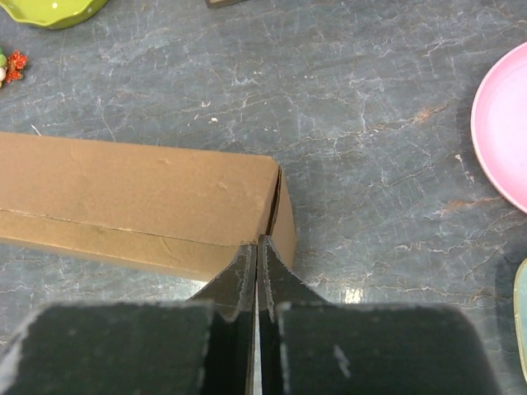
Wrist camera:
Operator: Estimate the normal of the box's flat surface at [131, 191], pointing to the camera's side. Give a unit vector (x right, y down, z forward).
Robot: (-0.12, -0.44, -0.89)
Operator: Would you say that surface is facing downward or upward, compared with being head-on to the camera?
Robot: up
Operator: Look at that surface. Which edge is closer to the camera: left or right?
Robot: right
